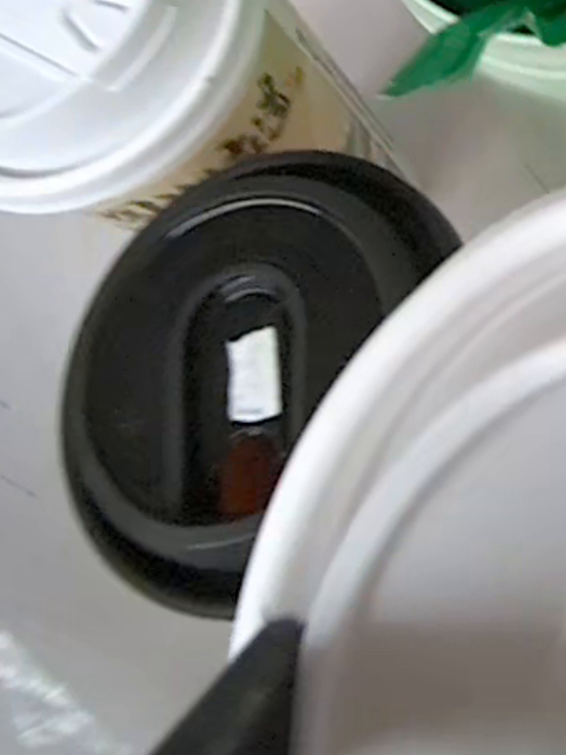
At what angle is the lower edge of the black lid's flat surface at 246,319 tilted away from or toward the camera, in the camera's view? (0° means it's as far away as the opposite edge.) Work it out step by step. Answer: Normal (right, down, forward): x=-0.43, y=-0.10, z=-0.90
Result: 9° toward
